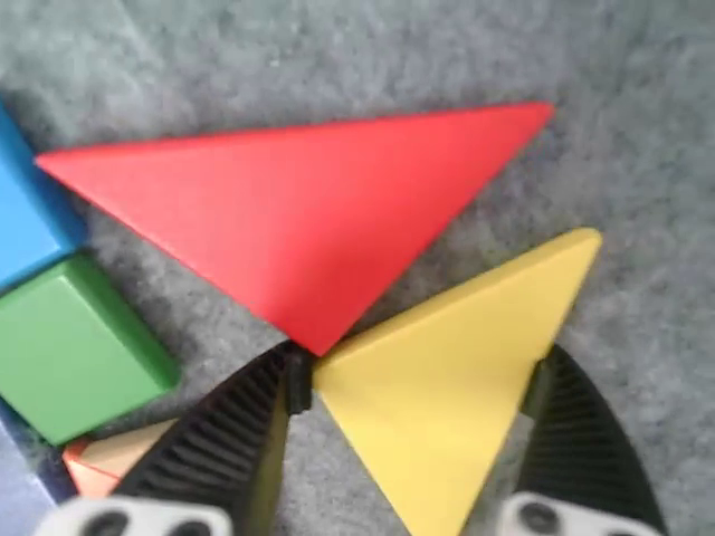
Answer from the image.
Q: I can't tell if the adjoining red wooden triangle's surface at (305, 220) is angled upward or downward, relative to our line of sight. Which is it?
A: Downward.
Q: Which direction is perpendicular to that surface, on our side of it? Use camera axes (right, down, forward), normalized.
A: x=0.04, y=0.37, z=-0.93
